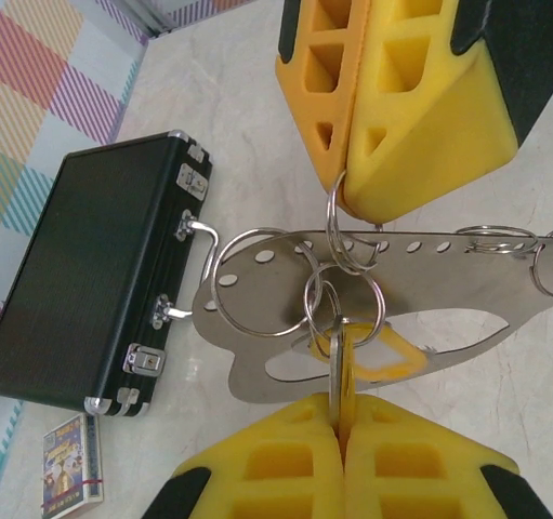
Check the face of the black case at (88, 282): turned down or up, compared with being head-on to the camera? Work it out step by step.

Normal (right, down, forward): (-0.52, -0.36, -0.78)
Result: up

